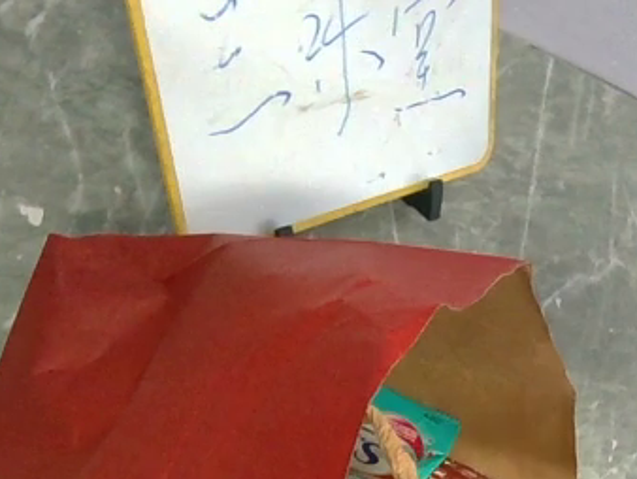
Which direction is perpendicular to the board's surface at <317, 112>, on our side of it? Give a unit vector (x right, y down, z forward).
x=0.65, y=0.20, z=-0.73
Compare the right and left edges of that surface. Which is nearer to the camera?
Left
